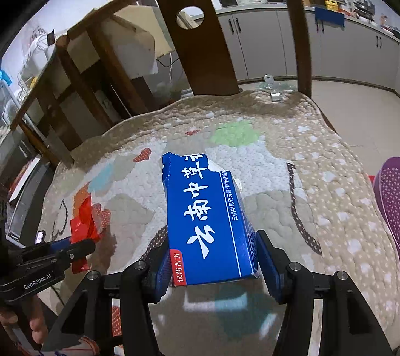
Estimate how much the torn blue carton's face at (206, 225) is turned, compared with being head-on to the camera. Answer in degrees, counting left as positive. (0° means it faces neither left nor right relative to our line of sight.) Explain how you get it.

Normal (right, down, forward): x=-0.22, y=-0.63, z=-0.74
Result: 13

